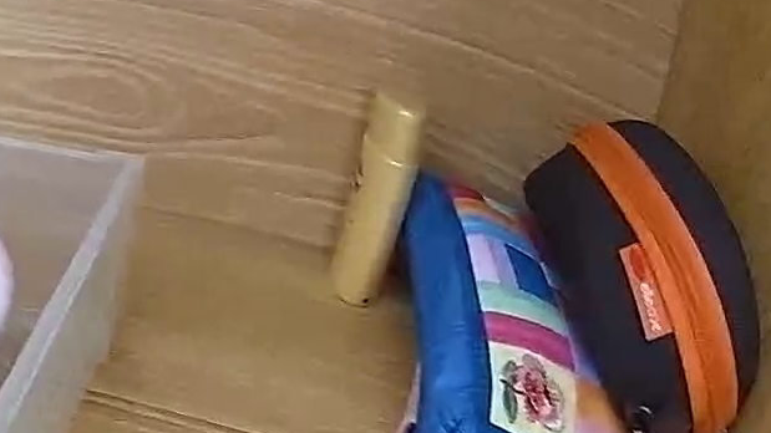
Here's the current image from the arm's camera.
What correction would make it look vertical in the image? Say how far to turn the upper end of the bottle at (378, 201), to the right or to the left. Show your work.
Ends: upper (404, 99); lower (348, 302)
Result: Turn it 16° left
